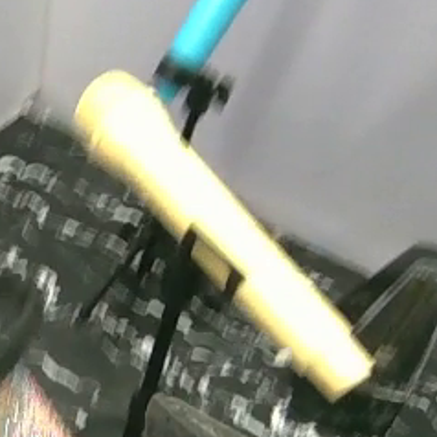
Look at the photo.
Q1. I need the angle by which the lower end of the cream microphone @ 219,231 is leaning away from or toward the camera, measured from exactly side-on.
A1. 15 deg toward

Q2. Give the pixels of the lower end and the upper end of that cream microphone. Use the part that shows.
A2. 362,382 and 84,91

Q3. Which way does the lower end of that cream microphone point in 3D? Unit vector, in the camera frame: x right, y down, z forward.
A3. (0.66, 0.71, -0.25)

